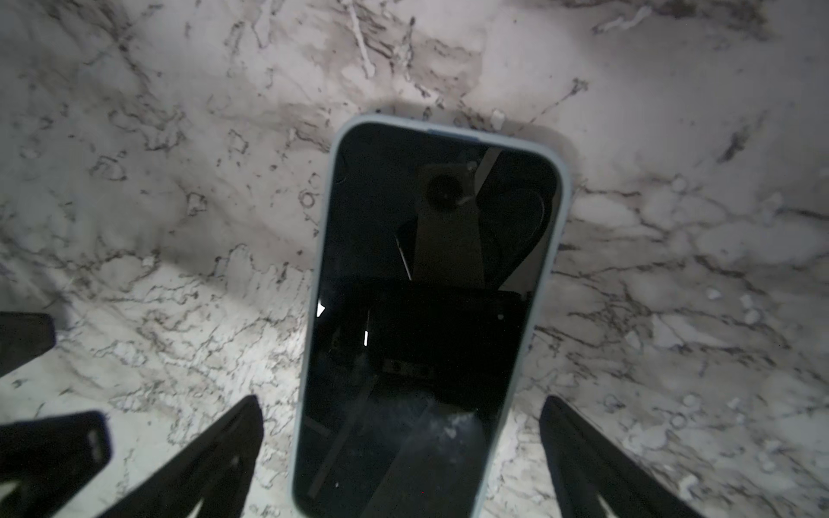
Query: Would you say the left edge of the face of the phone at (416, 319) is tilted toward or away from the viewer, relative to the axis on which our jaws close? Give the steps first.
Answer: Normal (right, down, forward): (-0.11, 0.21, -0.97)
Line between the fingertips: (1.00, 0.00, 0.05)
Result: Away from the viewer.
